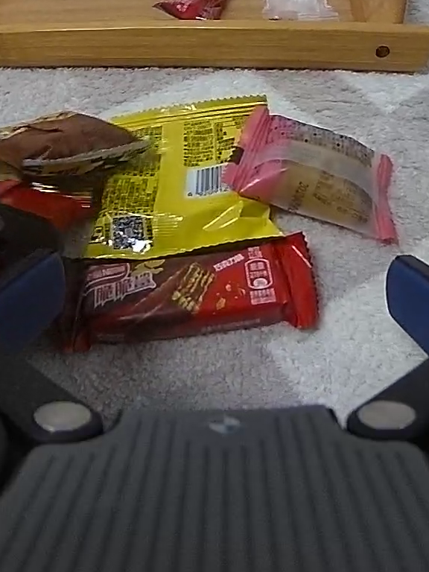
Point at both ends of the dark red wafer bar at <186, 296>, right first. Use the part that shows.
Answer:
<314, 277> and <57, 309>
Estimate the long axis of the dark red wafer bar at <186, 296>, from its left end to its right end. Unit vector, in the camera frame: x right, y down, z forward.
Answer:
x=0.99, y=-0.14, z=0.00
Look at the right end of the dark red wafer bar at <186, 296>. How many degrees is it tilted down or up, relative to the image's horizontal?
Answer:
7° up
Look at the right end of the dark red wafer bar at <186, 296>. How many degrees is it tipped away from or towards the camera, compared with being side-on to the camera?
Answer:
3° towards the camera
